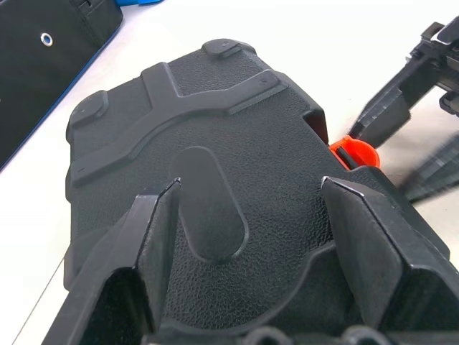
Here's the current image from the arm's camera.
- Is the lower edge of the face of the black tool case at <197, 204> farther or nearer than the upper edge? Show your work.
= Normal (right, down, forward): (-0.29, -0.55, -0.78)
Result: Nearer.
